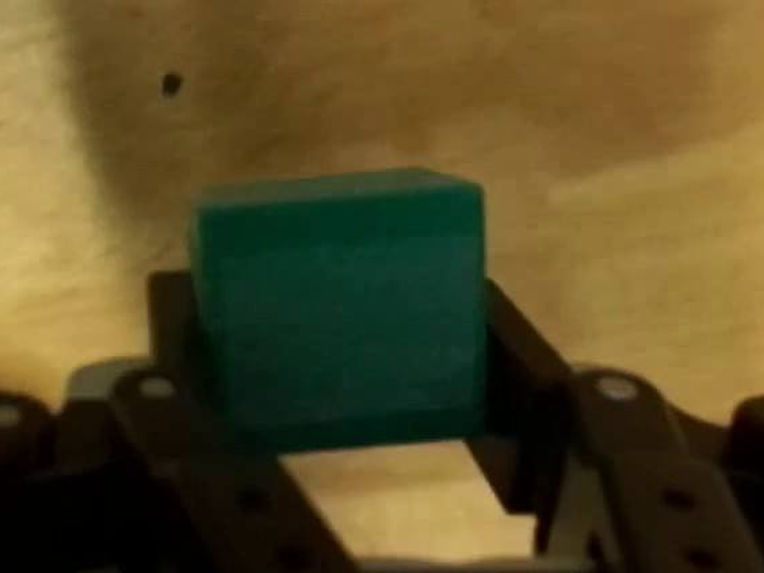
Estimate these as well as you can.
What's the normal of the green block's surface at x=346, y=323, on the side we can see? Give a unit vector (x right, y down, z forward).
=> x=0.24, y=0.07, z=-0.97
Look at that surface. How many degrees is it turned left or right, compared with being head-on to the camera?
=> 12 deg right.
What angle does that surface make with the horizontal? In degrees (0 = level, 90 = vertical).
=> 18 deg.
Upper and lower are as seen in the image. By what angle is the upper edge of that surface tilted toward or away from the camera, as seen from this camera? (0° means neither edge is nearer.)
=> 6 deg toward.
